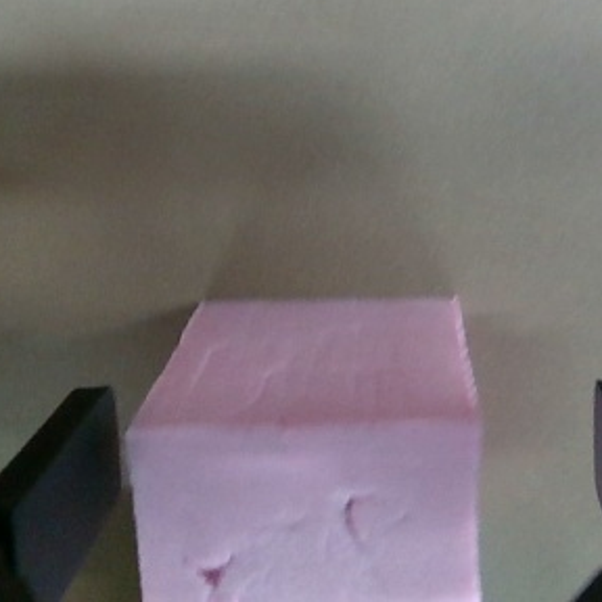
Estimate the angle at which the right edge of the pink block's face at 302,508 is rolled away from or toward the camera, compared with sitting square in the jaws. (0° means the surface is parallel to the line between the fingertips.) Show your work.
Normal (right, down, forward): [-0.11, 0.27, -0.96]
Line between the fingertips: [0.99, 0.00, -0.13]
Result: 0 degrees

